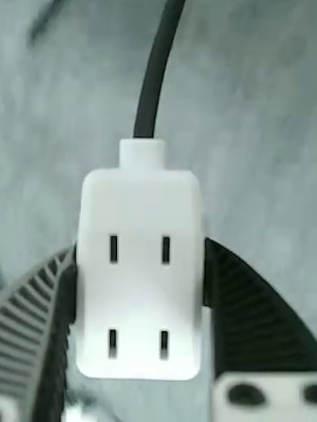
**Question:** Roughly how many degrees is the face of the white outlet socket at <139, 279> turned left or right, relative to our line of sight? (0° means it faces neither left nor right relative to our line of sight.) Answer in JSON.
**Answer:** {"direction": "left", "degrees": 3}

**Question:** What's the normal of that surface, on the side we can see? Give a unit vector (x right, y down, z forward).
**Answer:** [-0.01, 0.05, -1.00]

